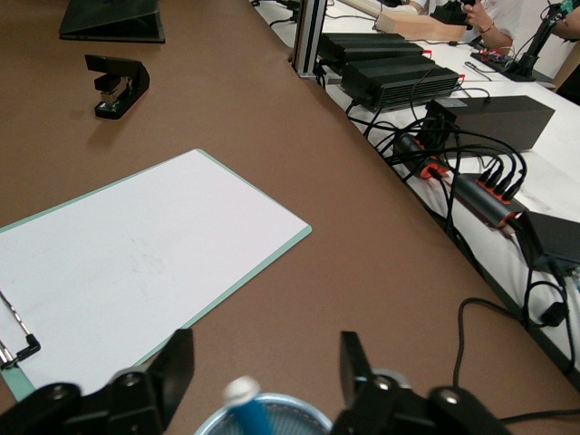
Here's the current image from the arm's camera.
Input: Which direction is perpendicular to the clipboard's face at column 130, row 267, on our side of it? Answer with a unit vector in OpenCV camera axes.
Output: (0.14, -0.72, -0.68)
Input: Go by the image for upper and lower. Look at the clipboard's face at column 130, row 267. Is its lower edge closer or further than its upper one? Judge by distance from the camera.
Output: closer
